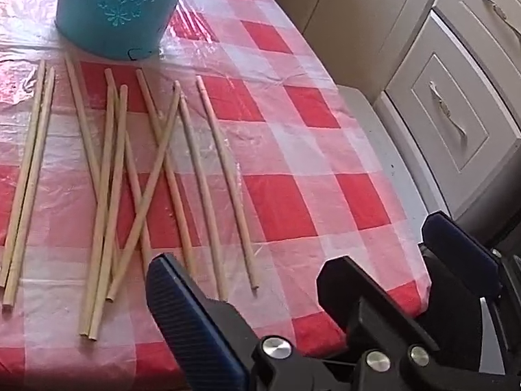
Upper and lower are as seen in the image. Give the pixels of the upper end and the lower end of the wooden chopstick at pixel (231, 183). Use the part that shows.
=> (197, 76) and (255, 292)
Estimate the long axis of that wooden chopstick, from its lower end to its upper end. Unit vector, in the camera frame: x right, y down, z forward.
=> [-0.27, -0.81, 0.52]
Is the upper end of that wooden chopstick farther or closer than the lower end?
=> farther
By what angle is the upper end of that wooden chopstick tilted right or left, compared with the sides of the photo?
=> left by 15°
